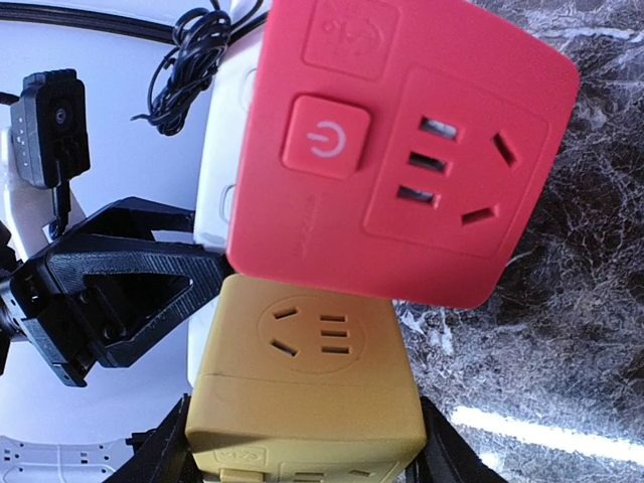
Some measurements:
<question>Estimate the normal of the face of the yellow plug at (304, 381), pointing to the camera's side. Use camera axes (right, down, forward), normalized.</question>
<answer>x=0.11, y=-0.83, z=-0.55</answer>
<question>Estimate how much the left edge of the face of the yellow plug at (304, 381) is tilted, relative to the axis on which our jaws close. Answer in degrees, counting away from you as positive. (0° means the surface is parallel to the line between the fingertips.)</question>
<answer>-6</answer>
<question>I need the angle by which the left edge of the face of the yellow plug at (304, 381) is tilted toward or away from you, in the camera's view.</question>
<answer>toward me by 6°</answer>
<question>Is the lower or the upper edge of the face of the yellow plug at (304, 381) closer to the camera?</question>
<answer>the lower edge</answer>
